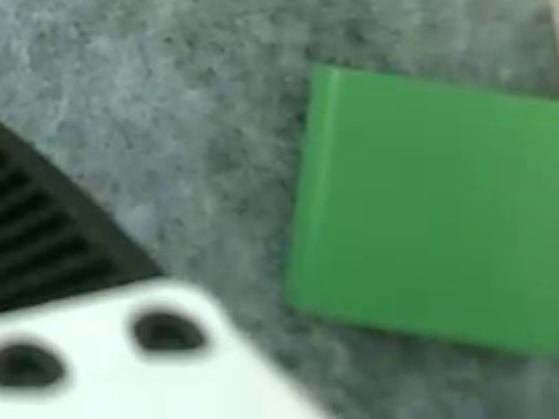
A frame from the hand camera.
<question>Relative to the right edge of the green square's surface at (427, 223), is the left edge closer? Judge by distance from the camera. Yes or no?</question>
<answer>yes</answer>
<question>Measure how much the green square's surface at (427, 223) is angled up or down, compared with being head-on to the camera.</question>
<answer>8° down</answer>
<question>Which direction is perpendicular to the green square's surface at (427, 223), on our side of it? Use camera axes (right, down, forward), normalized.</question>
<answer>x=0.17, y=0.14, z=-0.98</answer>
